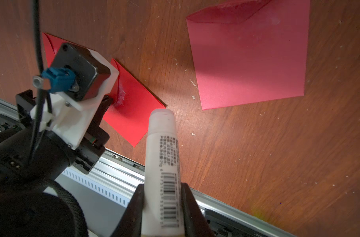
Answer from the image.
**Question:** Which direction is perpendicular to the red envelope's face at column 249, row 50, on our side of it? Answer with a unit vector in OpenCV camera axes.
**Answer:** (-0.22, 0.39, -0.89)

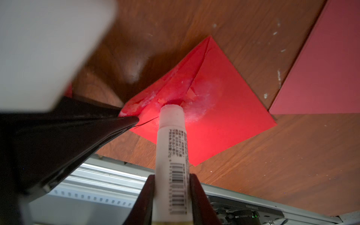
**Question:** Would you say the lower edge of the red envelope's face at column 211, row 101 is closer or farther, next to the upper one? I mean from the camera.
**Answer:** farther

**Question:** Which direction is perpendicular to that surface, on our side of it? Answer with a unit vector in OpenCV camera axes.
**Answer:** (0.05, 0.63, -0.78)

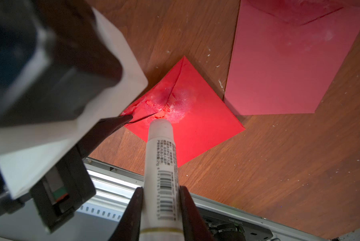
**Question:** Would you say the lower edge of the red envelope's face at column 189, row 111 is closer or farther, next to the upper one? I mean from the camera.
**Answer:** farther

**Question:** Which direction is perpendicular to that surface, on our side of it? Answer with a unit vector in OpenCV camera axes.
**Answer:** (0.06, 0.55, -0.84)

